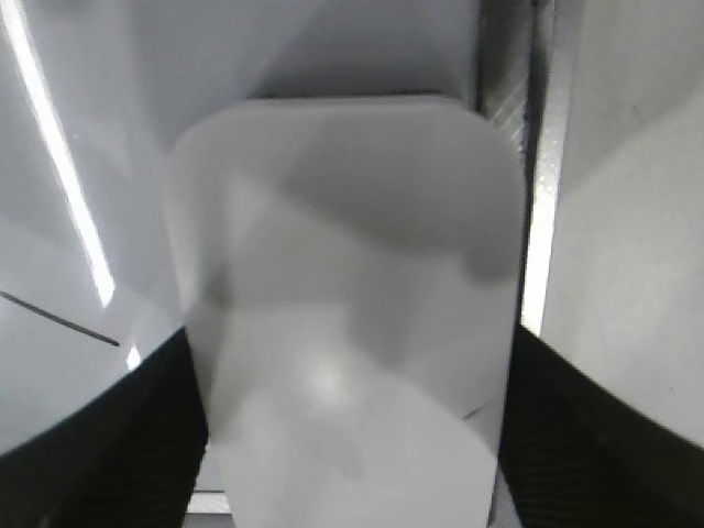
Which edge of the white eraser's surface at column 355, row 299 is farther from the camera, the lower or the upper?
Lower.
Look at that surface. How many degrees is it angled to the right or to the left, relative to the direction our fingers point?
4 deg left.
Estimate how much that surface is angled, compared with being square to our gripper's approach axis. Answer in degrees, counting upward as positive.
1
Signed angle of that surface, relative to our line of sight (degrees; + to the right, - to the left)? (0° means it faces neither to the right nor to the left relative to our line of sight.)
-3
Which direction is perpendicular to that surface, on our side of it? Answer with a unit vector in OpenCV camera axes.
x=-0.05, y=0.42, z=-0.90
